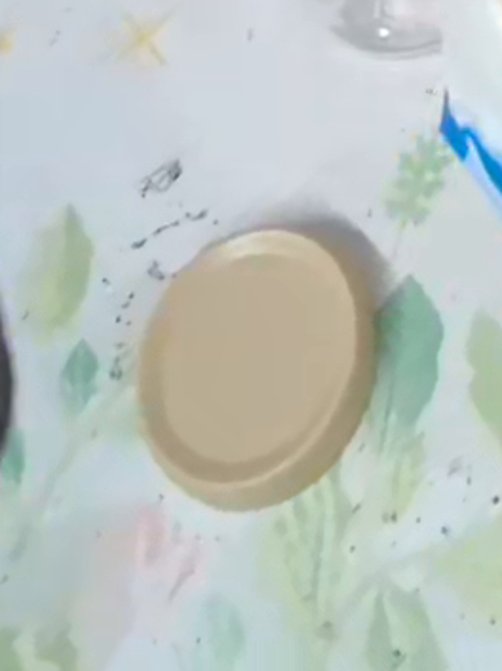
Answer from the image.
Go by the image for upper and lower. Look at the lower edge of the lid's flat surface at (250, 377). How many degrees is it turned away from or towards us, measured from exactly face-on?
Towards us by 13°.

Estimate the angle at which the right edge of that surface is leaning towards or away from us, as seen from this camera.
Towards us by 17°.

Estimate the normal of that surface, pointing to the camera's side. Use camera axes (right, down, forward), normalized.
(-0.29, -0.24, -0.93)

